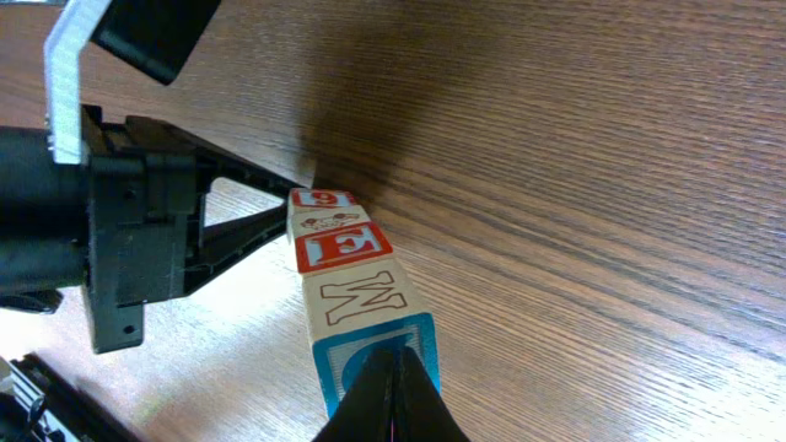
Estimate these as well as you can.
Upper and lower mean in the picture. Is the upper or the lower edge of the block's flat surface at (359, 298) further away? The upper edge.
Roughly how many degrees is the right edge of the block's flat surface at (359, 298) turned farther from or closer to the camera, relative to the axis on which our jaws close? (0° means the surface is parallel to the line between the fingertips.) 1° closer to the camera.
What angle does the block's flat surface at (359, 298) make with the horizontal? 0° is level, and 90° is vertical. 83°.
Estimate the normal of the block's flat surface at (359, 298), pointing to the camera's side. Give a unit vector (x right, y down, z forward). x=-0.02, y=-0.93, z=-0.36
